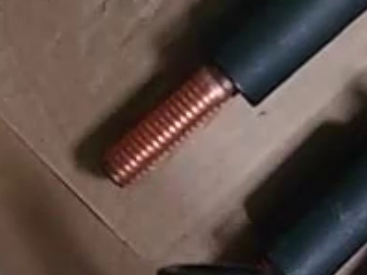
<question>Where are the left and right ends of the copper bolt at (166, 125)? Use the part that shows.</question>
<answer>(108, 176) and (225, 75)</answer>
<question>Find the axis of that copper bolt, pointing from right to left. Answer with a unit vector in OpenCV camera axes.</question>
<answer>[-0.75, 0.64, 0.20]</answer>
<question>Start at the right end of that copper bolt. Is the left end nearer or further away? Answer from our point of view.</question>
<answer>further away</answer>
